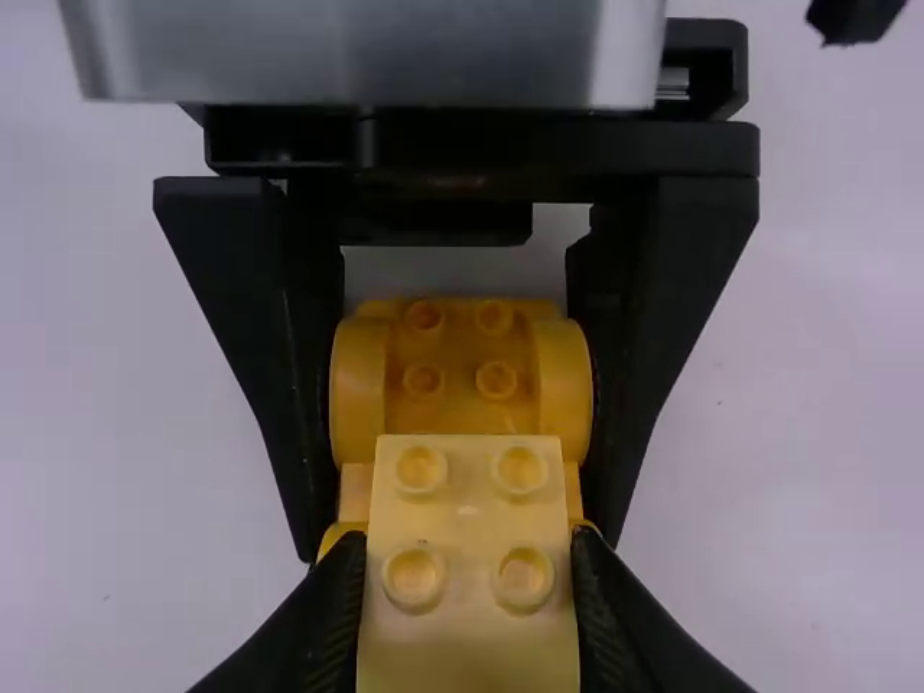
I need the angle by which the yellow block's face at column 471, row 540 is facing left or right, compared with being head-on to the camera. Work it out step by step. Normal (right, down, forward): [0.04, -0.51, -0.86]
Result: right by 3 degrees
